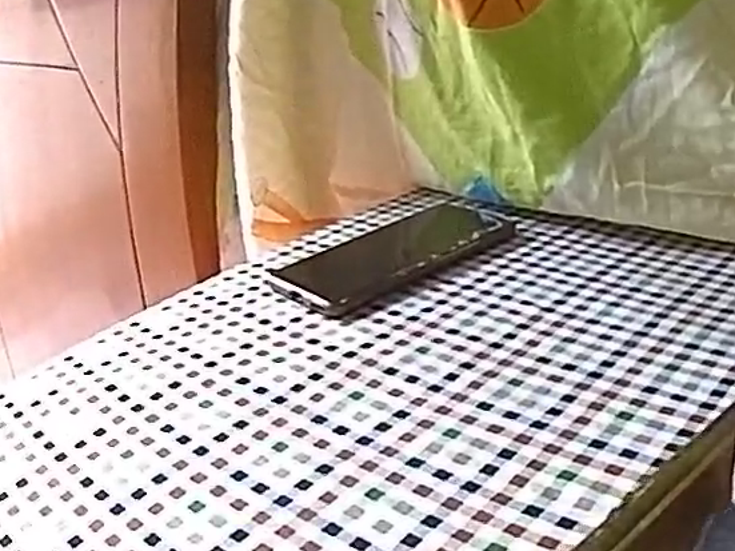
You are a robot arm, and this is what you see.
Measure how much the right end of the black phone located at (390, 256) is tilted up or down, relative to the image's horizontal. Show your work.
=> Ends: right (510, 210); left (274, 304)
Result: Up by 22 degrees
